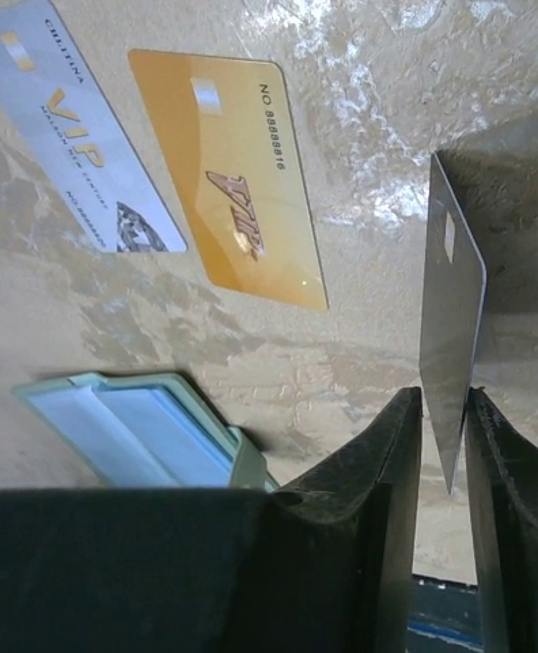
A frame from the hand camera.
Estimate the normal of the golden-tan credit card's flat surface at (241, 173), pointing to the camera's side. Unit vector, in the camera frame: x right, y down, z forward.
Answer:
(-0.55, 0.61, -0.57)
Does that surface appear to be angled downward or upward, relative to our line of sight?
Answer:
Downward.
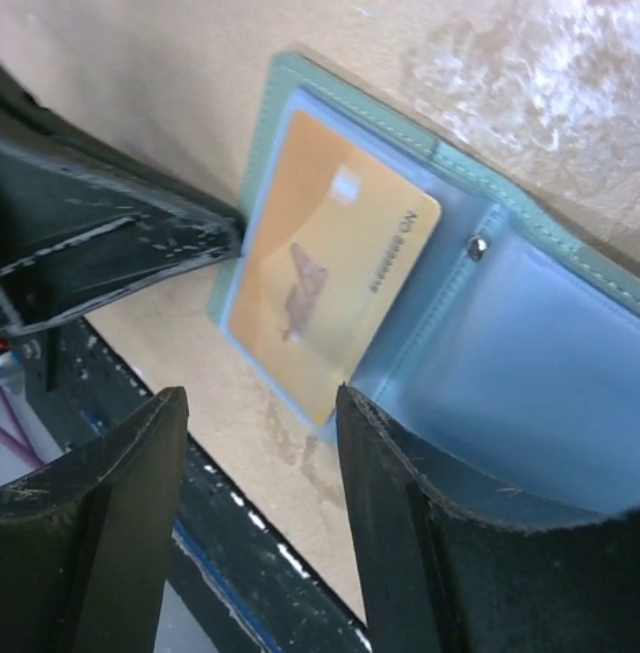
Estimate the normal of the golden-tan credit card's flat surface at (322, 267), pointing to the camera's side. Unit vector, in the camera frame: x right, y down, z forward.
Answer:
(-0.67, 0.27, -0.69)
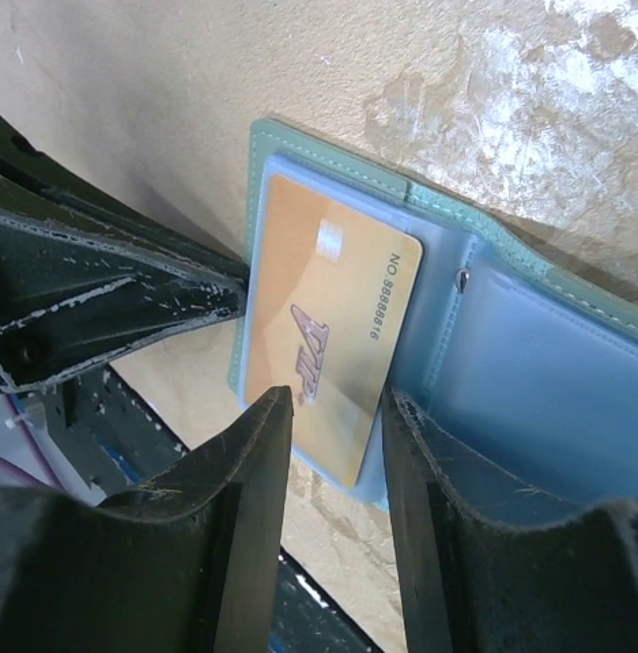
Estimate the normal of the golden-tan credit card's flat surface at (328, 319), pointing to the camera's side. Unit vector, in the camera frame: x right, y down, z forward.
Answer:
(-0.67, 0.27, -0.69)
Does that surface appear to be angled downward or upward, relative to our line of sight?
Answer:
Downward.
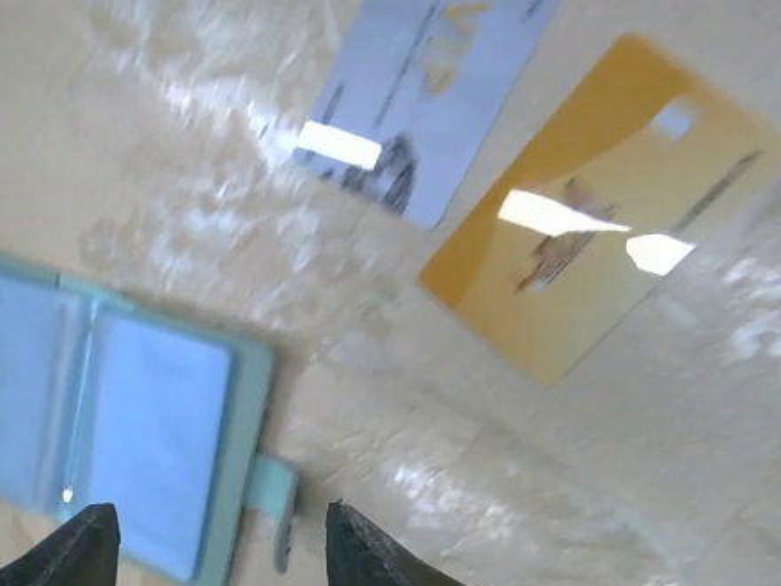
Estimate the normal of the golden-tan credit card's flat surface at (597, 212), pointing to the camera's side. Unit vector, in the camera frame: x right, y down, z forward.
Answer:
(-0.21, 0.02, -0.98)
